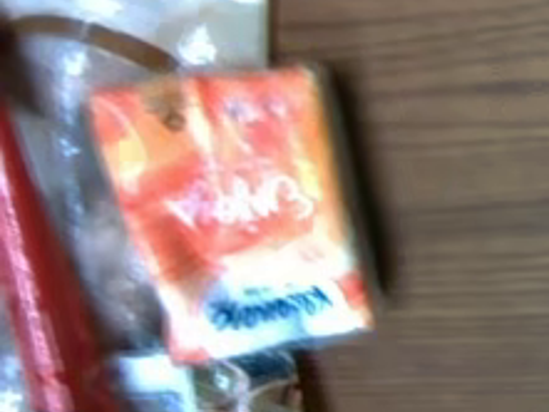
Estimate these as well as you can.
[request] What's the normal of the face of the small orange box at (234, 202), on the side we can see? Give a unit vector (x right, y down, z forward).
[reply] x=-0.29, y=0.15, z=-0.95
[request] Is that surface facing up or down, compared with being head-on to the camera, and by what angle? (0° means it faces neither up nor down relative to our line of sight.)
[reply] down by 9°
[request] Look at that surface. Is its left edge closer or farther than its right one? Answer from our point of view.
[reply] farther
